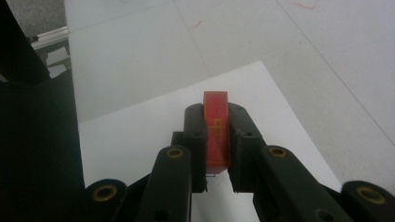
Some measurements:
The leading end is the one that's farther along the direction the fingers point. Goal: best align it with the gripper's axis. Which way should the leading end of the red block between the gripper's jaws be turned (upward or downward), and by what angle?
Turn it down by 52°

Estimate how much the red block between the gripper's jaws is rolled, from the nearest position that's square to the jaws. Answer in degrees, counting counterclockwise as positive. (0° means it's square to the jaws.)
2

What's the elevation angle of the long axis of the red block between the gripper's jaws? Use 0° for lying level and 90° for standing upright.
5°

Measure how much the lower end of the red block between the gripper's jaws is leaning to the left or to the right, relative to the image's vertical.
Right by 3°

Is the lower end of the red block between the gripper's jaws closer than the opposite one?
Yes

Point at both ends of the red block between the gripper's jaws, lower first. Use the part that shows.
(220, 173) and (215, 91)

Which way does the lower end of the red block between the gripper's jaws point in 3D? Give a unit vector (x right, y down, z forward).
[0.03, 0.94, -0.34]

